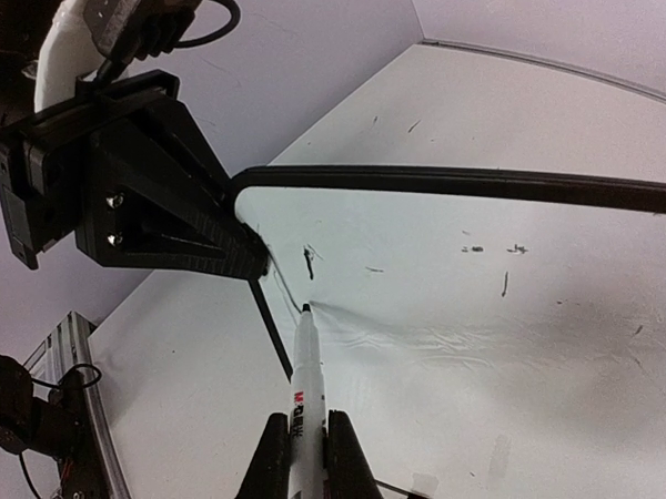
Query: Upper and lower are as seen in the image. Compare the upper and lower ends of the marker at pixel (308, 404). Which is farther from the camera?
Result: Upper
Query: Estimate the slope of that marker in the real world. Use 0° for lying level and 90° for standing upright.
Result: 22 degrees
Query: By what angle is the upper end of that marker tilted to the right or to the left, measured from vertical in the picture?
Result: Left by 1 degree
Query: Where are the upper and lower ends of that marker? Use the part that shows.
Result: (307, 309) and (309, 498)
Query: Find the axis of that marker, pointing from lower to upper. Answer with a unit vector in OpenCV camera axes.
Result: [-0.07, -0.44, 0.89]
